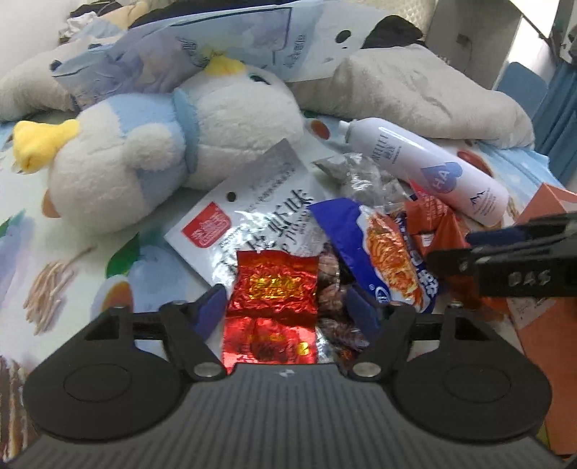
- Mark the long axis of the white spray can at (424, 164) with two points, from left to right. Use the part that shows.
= (340, 123) and (503, 214)
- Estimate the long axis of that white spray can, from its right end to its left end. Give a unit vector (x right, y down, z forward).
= (-0.88, -0.46, 0.16)
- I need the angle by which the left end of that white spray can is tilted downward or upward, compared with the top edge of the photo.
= Up by 29°
